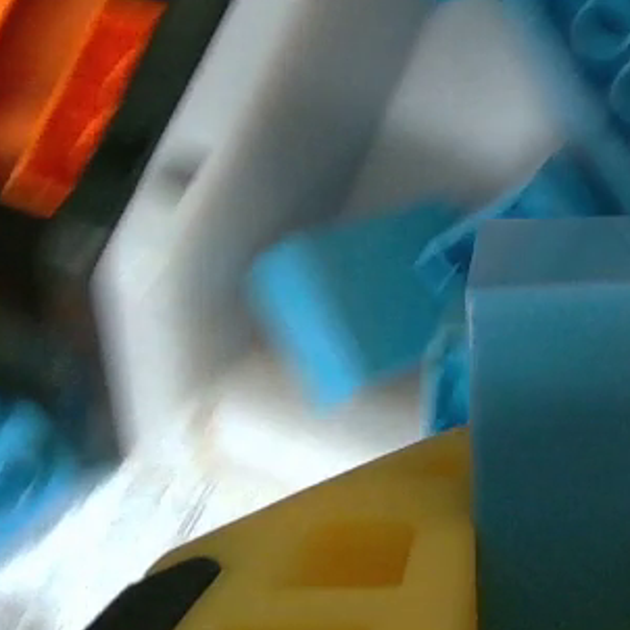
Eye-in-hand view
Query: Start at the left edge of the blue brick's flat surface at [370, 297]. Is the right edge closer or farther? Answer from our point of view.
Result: farther
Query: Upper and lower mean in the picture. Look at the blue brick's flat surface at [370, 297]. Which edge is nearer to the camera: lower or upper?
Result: lower
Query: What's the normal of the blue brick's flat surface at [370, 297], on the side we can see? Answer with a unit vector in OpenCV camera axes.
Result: (0.45, -0.29, -0.84)
